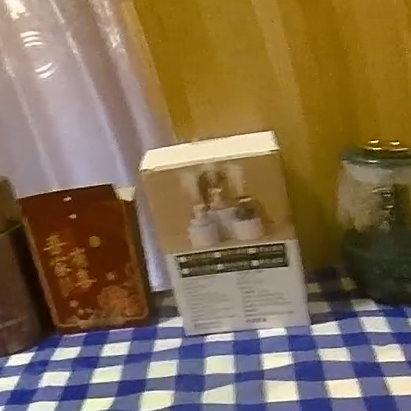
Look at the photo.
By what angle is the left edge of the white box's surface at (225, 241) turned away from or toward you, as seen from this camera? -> 3° away
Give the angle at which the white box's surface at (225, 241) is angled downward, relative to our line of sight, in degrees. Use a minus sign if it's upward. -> 18
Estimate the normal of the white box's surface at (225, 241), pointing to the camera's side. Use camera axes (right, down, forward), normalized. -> (-0.07, 0.25, -0.97)
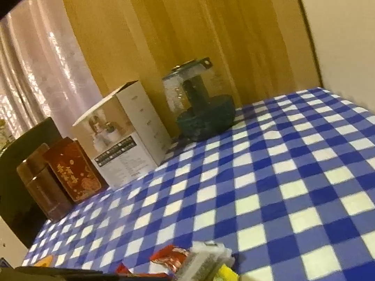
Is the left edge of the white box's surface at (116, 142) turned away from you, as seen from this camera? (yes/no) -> Yes
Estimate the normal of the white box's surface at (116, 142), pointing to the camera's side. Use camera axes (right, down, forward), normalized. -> (-0.17, 0.38, -0.91)
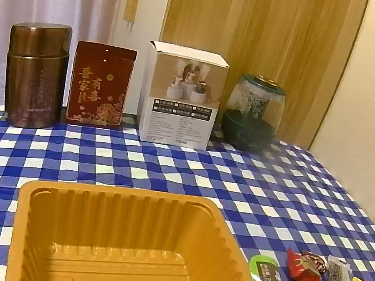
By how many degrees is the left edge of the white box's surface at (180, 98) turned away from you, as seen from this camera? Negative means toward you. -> -10
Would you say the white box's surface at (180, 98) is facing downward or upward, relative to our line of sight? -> Down
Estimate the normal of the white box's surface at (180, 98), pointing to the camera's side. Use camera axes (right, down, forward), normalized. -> (0.18, 0.43, -0.89)
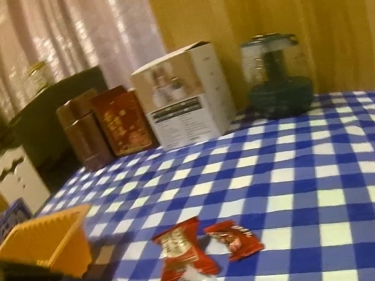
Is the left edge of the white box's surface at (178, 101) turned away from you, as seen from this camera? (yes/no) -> Yes
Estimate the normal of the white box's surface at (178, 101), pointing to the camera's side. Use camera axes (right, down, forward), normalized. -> (-0.36, 0.43, -0.83)
